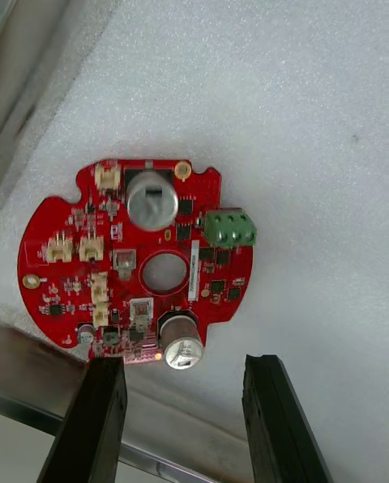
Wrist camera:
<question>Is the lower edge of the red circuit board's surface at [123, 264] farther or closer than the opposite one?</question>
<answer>Farther.</answer>
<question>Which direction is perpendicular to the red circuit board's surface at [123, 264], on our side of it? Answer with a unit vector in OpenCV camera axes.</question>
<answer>x=0.18, y=0.40, z=-0.90</answer>
